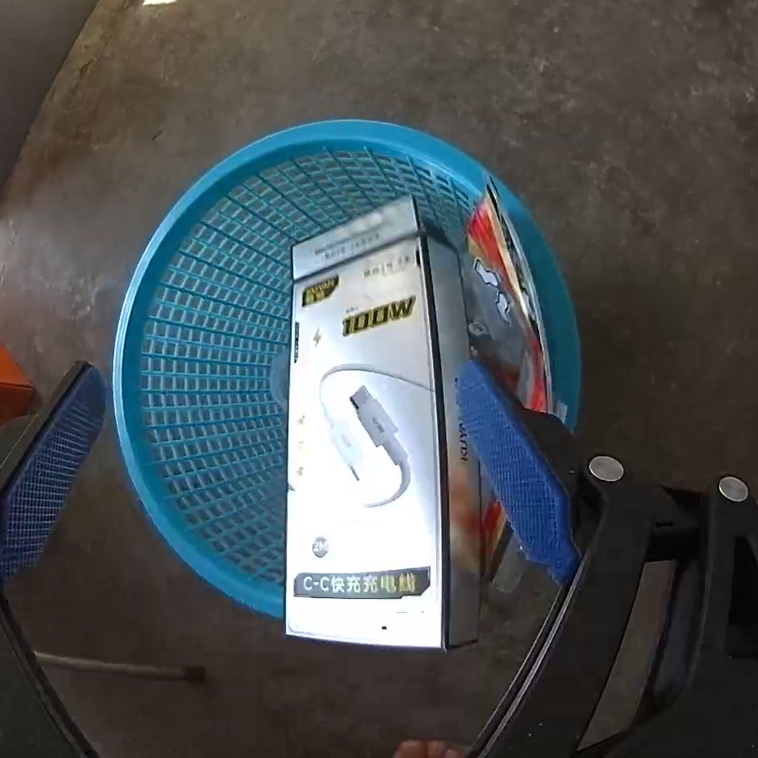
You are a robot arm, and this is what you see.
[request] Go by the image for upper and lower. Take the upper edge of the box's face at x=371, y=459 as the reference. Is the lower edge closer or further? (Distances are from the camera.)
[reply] closer
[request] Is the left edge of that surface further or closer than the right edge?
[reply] further
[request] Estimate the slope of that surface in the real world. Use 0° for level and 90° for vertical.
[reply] 17°
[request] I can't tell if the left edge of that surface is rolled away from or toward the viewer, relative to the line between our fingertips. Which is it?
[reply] away
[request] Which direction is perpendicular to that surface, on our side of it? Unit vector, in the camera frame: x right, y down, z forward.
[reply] [-0.49, -0.25, -0.84]
